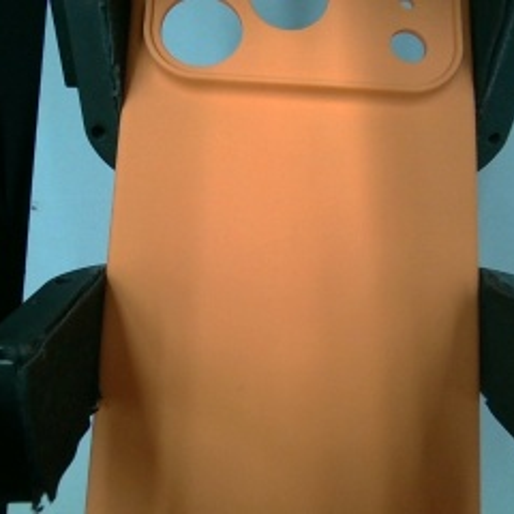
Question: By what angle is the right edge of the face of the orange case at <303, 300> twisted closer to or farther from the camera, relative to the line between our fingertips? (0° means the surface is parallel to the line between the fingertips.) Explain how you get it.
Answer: Normal (right, down, forward): x=0.04, y=-0.09, z=-0.99
Line between the fingertips: x=1.00, y=0.01, z=0.04
Result: 0 degrees

